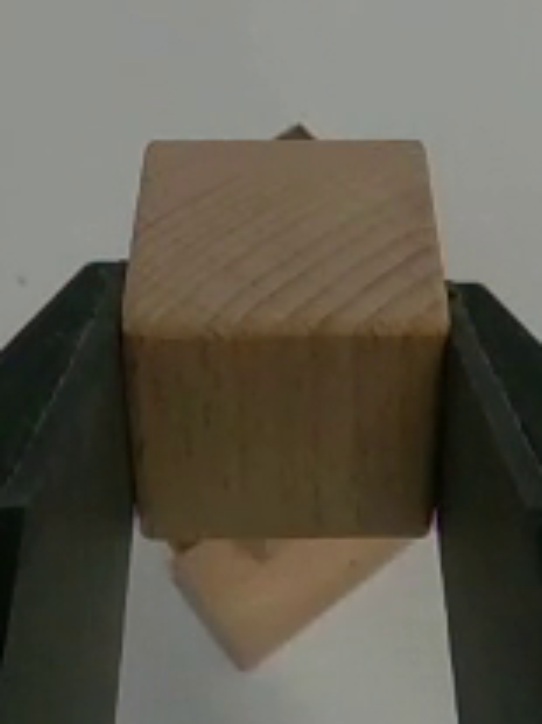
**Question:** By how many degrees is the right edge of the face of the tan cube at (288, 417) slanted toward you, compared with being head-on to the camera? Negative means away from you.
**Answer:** 1

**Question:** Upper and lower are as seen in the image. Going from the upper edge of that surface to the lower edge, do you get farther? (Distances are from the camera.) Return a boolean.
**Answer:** True

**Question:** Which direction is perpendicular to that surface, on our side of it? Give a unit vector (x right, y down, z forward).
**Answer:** x=-0.02, y=0.70, z=-0.72

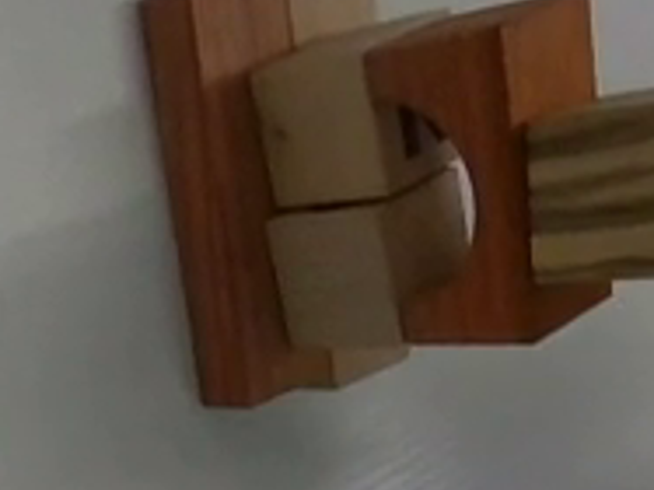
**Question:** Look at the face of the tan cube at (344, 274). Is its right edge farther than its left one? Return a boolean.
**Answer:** False

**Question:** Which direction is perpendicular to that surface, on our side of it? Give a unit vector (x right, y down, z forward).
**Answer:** x=-0.58, y=0.25, z=-0.78

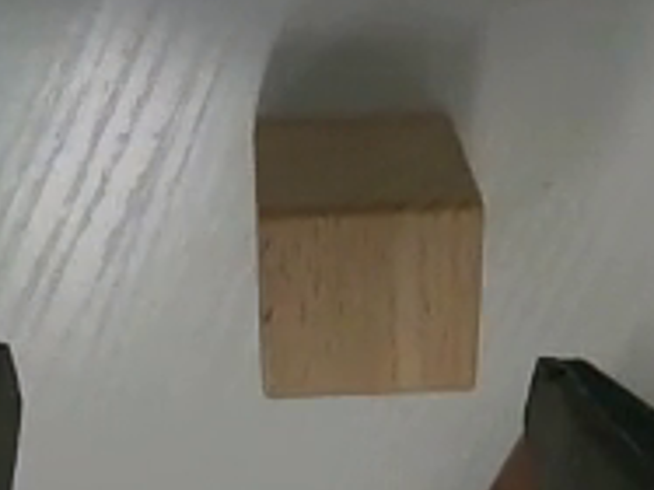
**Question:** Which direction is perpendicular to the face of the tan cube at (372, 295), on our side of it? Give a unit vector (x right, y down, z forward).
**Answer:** x=0.08, y=0.48, z=-0.88

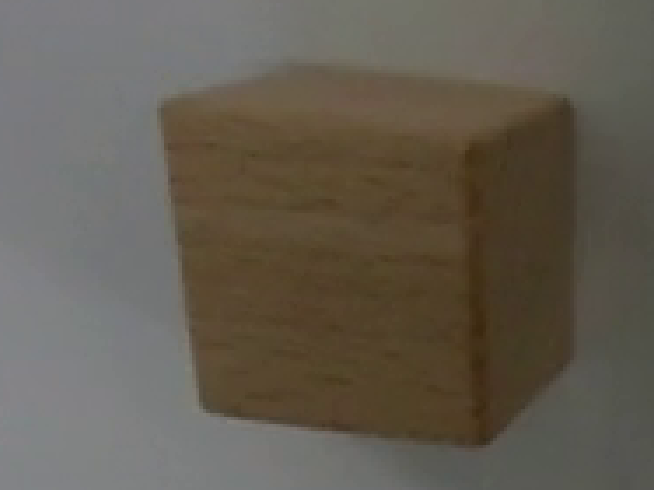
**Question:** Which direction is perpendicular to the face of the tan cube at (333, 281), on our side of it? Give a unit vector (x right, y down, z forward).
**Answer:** x=-0.42, y=0.21, z=-0.88

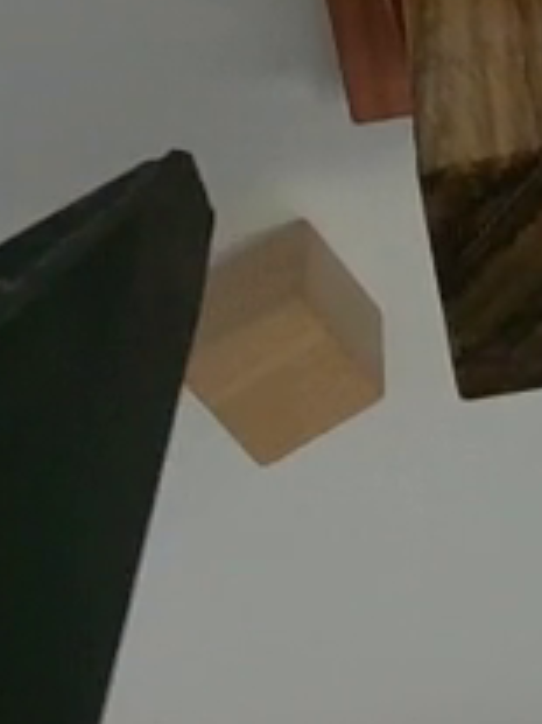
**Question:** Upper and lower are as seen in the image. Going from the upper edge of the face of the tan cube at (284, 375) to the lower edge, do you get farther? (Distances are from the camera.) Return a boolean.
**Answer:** True

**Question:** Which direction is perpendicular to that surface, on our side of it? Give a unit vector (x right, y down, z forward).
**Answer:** x=-0.05, y=0.57, z=-0.82

